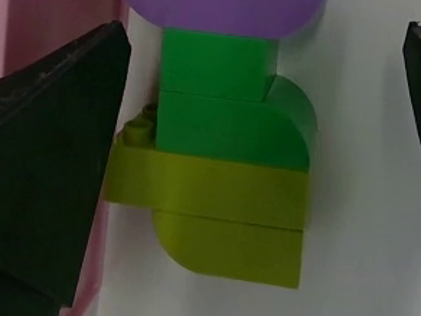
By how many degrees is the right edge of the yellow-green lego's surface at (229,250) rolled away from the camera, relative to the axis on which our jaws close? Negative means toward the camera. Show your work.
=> Normal (right, down, forward): x=-0.24, y=0.39, z=-0.89
Line between the fingertips: x=0.99, y=0.01, z=-0.13
Result: -7
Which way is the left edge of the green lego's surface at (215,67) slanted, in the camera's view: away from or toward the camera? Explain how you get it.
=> Normal (right, down, forward): x=-0.24, y=0.42, z=-0.88
Result: Away.
